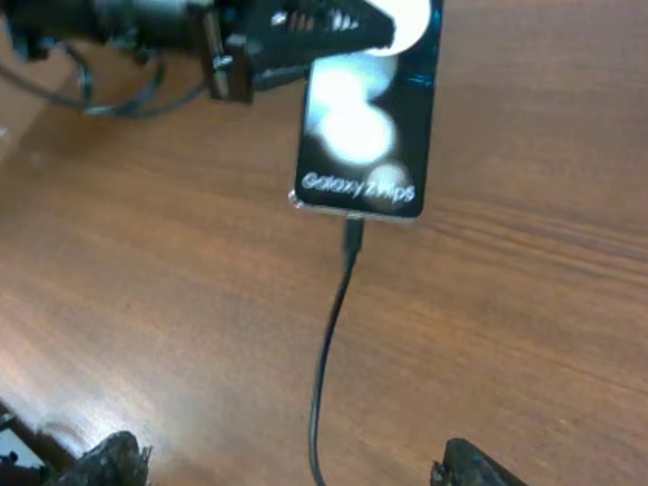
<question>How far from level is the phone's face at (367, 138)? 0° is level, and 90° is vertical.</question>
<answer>37 degrees</answer>
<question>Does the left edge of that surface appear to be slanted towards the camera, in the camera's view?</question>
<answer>yes</answer>
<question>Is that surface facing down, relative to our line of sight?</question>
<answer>no</answer>
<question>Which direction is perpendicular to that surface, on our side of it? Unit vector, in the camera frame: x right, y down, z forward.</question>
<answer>(0.09, -0.15, -0.99)</answer>
